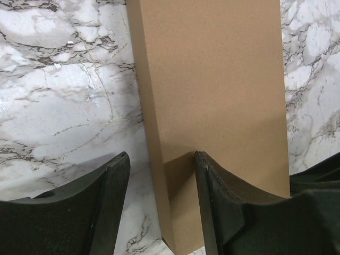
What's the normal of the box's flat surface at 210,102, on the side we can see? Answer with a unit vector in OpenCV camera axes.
[0.42, 0.07, -0.90]
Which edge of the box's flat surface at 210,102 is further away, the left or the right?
right
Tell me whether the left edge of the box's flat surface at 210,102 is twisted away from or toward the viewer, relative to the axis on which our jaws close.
toward
